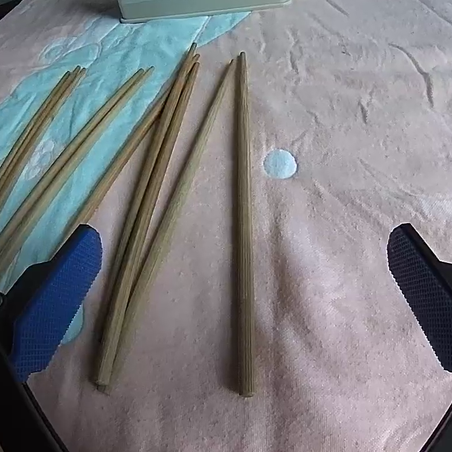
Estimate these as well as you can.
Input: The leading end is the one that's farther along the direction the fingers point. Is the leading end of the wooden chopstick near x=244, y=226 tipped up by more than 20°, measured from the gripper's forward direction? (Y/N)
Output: Y
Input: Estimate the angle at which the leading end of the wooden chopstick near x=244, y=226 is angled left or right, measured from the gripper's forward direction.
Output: Left by 1°
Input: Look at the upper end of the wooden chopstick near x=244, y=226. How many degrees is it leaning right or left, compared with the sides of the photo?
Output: Left by 1°
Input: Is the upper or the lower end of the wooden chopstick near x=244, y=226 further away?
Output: Upper
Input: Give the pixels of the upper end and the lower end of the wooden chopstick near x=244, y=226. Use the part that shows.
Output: x=241, y=52 and x=246, y=396
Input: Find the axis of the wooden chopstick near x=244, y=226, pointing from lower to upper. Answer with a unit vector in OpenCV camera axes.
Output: [0.02, -0.87, 0.49]
